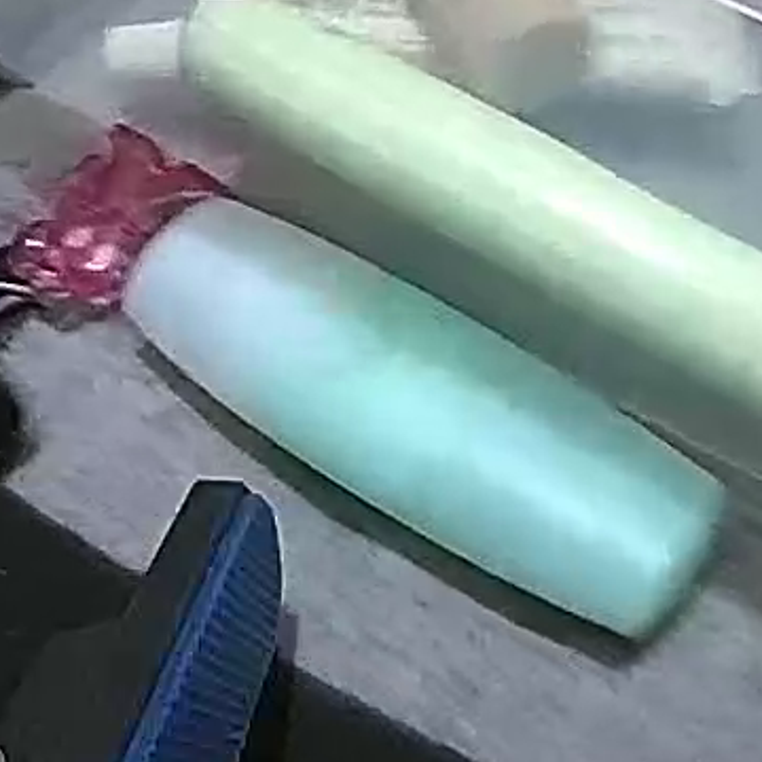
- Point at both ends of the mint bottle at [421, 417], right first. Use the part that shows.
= [698, 583] and [150, 242]
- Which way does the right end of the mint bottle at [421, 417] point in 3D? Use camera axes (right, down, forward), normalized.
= x=0.79, y=0.49, z=-0.37
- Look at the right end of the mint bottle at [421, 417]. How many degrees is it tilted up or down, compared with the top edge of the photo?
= Down by 32 deg.
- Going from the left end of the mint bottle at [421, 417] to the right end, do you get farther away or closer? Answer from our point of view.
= Closer.
